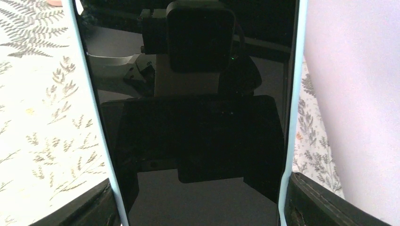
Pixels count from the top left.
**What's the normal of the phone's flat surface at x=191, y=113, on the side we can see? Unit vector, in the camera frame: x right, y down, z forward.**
[0.06, 0.30, -0.95]

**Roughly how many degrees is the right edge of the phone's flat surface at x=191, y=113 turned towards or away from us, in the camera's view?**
1° away

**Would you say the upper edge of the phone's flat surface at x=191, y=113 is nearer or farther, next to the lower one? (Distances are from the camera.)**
nearer

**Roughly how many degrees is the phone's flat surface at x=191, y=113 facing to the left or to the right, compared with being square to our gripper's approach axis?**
5° right

